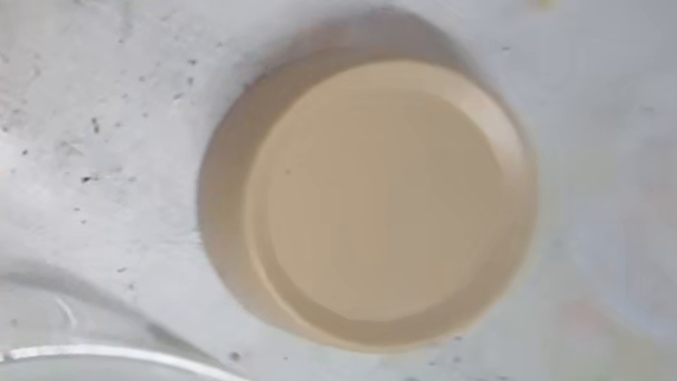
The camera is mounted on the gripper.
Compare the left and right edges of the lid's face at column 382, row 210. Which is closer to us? left
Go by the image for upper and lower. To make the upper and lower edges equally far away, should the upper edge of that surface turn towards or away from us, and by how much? turn it away from us by 15 degrees
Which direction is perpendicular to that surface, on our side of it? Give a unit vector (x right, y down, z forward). [0.54, 0.20, -0.82]
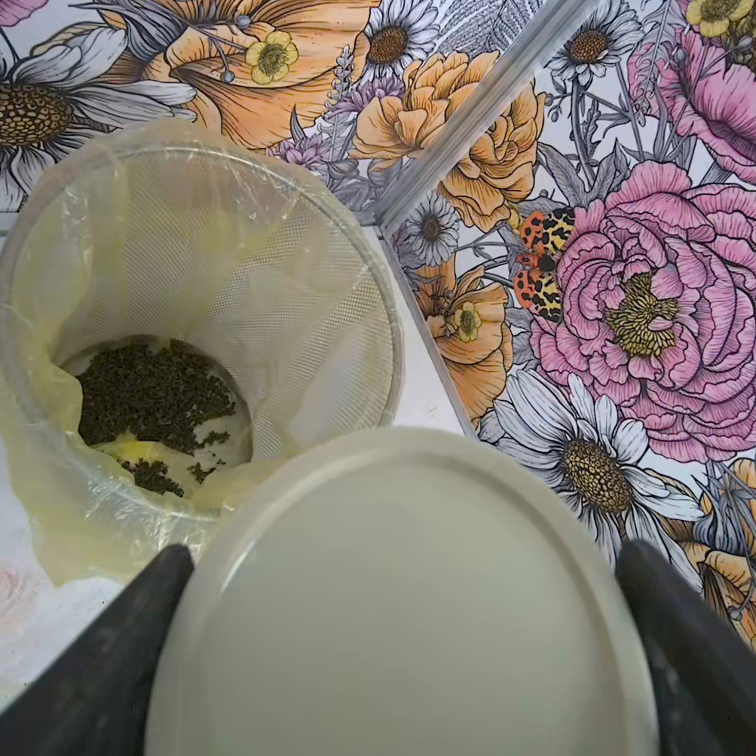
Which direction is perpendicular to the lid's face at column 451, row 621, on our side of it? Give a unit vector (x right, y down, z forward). [0.04, -0.30, -0.95]
